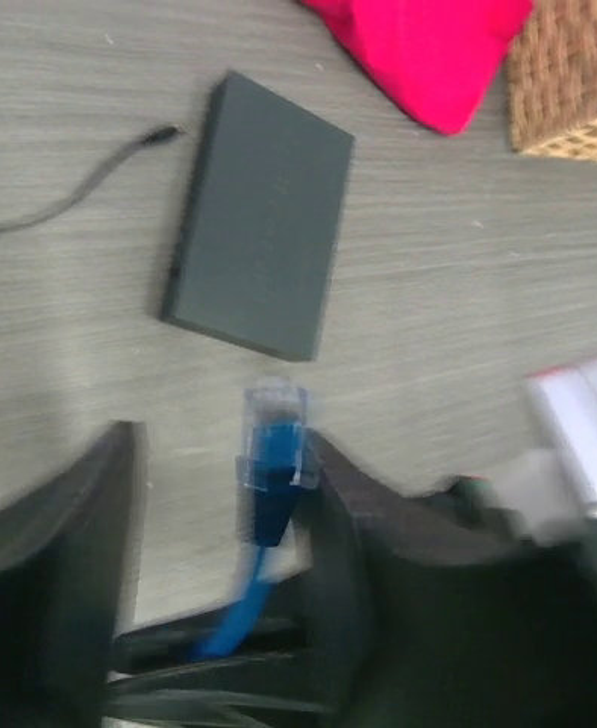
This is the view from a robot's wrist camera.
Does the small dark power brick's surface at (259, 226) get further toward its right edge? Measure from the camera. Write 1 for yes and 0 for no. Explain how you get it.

Normal (right, down, forward): [0.56, -0.04, -0.83]
Result: 1

